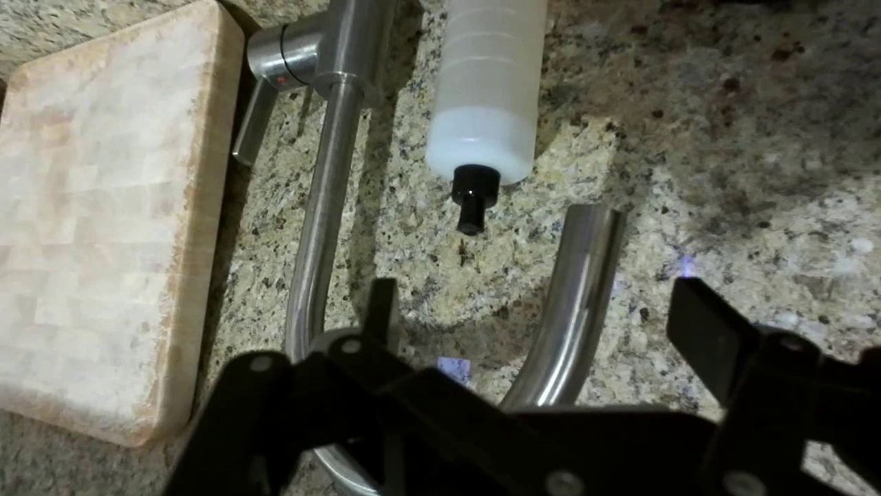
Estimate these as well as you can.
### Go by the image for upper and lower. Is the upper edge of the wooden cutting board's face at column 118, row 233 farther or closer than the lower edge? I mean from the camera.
Farther.

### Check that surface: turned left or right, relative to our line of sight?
Left.

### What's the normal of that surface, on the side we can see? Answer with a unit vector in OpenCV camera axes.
x=-0.47, y=-0.18, z=-0.87

